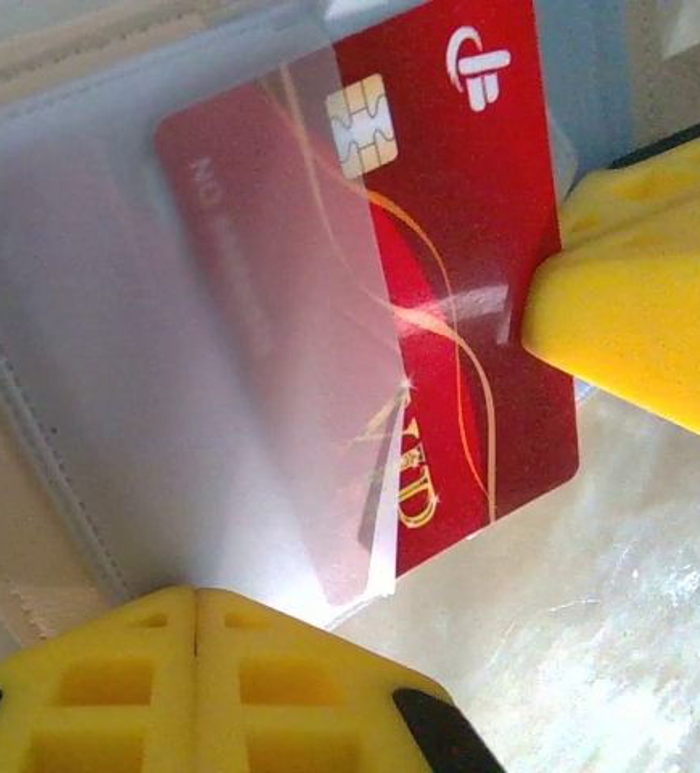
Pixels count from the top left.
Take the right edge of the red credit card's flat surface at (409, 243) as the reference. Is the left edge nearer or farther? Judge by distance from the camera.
nearer

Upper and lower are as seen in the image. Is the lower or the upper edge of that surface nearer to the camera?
upper

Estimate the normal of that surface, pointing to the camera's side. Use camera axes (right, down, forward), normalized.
x=0.46, y=0.36, z=-0.81

